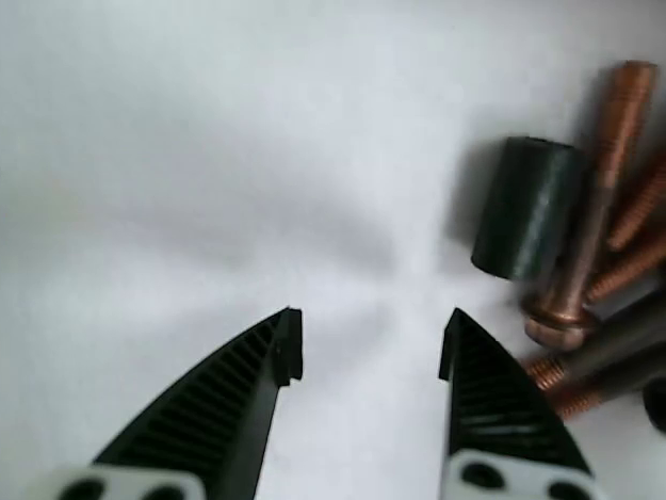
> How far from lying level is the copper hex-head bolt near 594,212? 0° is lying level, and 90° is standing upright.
1 deg
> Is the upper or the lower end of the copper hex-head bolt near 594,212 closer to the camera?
the upper end
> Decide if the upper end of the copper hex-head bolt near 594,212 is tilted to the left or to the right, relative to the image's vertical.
to the right
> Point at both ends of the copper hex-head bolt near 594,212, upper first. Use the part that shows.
640,61 and 551,347
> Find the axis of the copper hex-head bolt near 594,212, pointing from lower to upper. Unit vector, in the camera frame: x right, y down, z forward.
(0.11, -0.93, -0.35)
